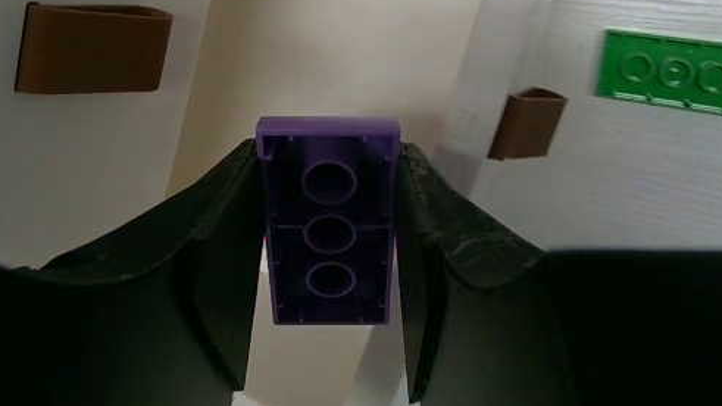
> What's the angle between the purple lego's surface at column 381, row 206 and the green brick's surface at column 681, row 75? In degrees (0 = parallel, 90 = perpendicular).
25°
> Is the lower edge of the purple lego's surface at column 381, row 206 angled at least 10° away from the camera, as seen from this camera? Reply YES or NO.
YES
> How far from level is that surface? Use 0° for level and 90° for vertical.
27°
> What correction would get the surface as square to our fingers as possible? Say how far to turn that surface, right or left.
turn it 2° left
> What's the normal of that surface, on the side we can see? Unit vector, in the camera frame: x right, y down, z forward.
x=0.03, y=0.53, z=-0.85
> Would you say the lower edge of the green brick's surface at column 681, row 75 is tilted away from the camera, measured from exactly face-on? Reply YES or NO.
YES
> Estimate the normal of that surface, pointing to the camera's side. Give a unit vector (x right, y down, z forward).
x=-0.39, y=0.43, z=-0.82
